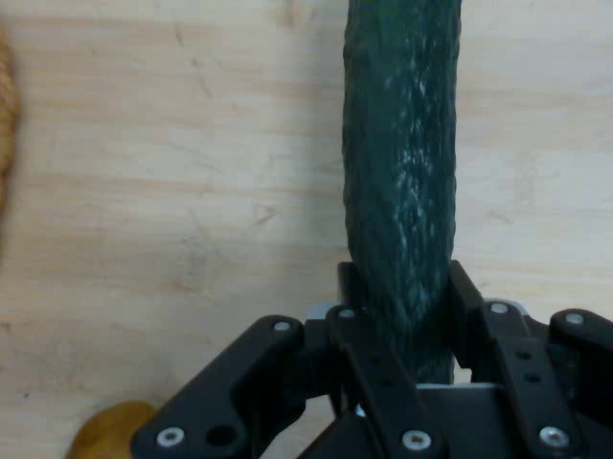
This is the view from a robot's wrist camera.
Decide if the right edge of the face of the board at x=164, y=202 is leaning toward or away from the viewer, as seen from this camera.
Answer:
Toward the viewer.
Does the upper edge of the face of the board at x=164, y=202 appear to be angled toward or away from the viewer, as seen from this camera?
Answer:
Away from the viewer.
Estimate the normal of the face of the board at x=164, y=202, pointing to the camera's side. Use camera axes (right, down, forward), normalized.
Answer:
[-0.08, -0.11, -0.99]
